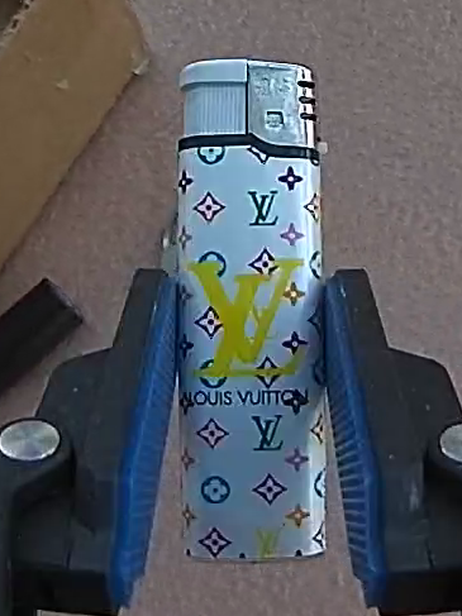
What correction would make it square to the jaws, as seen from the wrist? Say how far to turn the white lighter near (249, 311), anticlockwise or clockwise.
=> Turn it clockwise by 3°.
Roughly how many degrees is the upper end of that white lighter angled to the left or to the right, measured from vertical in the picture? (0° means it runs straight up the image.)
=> Left by 2°.
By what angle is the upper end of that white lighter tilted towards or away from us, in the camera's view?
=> Away by 1°.
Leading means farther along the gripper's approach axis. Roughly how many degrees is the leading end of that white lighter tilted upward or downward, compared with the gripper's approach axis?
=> Up by 59°.
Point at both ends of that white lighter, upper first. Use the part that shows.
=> (240, 59) and (259, 560)
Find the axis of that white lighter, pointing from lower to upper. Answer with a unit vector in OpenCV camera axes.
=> (-0.03, -1.00, 0.02)
